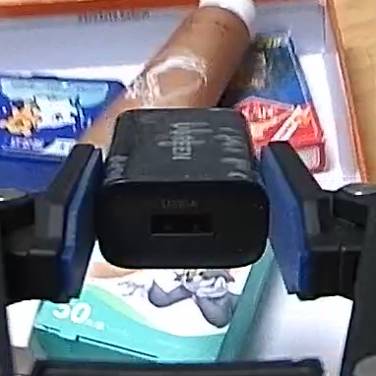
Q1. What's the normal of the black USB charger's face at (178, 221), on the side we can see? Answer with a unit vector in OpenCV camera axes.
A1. (0.00, 0.47, -0.88)

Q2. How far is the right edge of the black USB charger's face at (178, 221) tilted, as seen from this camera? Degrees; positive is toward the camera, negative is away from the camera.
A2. 1

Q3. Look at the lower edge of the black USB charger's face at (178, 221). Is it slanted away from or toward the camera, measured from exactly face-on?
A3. away from the camera

